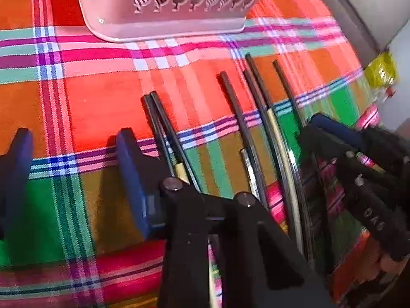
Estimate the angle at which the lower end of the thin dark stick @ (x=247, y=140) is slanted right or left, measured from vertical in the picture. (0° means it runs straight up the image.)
Right by 18°
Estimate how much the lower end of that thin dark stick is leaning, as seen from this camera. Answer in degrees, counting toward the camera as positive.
2
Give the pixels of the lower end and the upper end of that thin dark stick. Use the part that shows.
(x=266, y=210) and (x=220, y=72)
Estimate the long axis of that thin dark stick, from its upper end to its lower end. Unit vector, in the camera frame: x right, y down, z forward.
(0.33, 0.94, -0.04)
